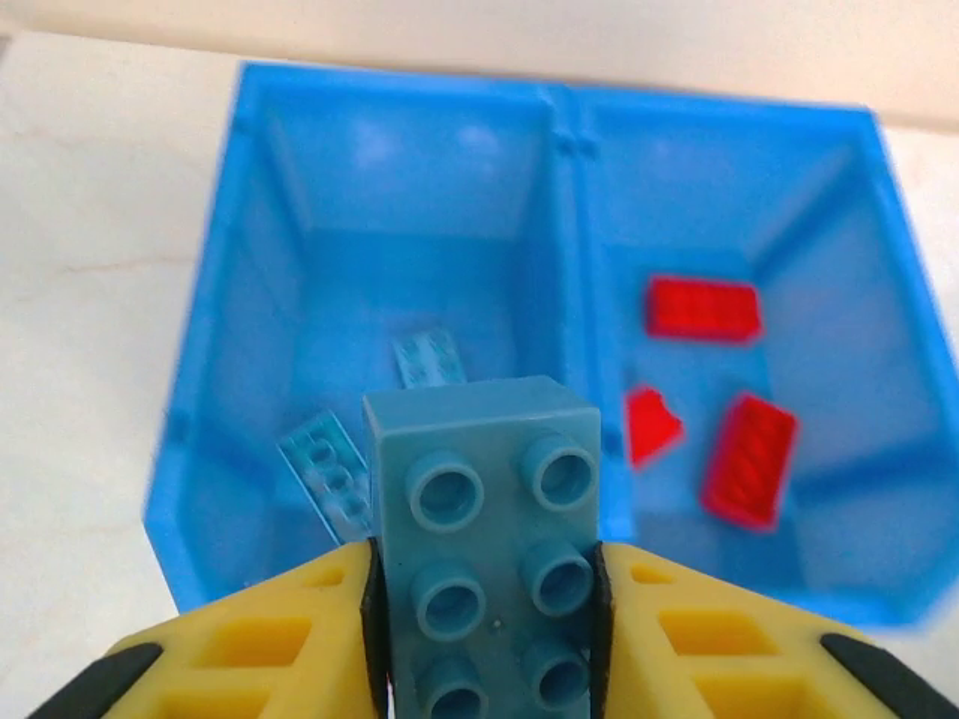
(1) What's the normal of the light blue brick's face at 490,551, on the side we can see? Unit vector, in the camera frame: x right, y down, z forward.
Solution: x=0.16, y=0.12, z=-0.98
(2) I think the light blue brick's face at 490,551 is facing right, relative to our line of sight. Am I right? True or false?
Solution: True
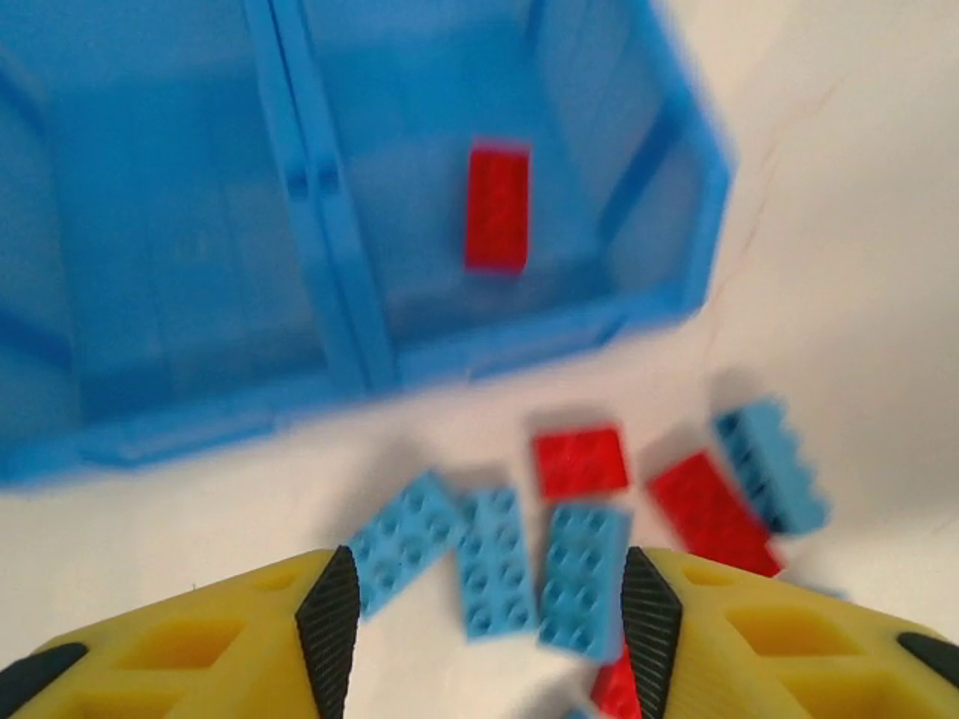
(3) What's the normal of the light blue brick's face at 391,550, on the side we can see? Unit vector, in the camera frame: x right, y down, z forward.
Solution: x=-0.01, y=-0.05, z=-1.00
